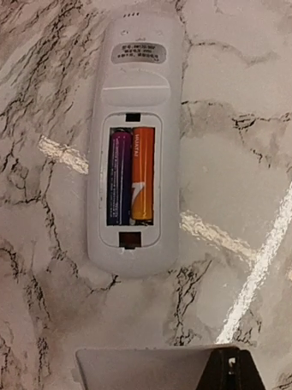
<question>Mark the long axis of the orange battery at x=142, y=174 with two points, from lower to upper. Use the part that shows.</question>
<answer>x=142, y=221 and x=144, y=127</answer>
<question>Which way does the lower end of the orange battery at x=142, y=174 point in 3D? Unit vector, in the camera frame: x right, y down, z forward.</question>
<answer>x=-0.01, y=1.00, z=-0.07</answer>
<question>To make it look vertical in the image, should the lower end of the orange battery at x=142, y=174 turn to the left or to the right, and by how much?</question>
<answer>turn it 1 degree right</answer>
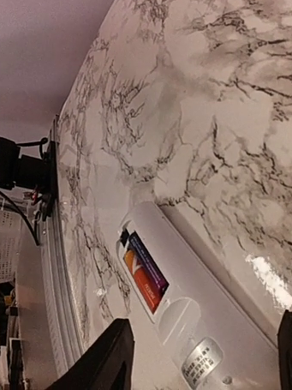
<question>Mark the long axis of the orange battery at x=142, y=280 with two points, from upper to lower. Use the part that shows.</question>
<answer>x=126, y=251 and x=159, y=309</answer>
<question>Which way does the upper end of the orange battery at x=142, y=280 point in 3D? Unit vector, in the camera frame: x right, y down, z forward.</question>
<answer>x=-0.36, y=-0.46, z=0.81</answer>
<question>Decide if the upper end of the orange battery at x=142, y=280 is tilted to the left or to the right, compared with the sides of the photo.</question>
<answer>left</answer>
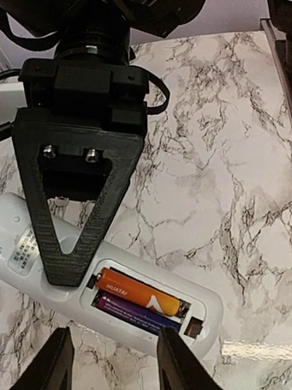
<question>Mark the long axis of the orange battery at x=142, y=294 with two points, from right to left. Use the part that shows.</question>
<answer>x=186, y=312 and x=98, y=275</answer>
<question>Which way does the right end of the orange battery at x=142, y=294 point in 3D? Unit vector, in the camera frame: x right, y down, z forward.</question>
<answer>x=0.91, y=0.41, z=0.05</answer>
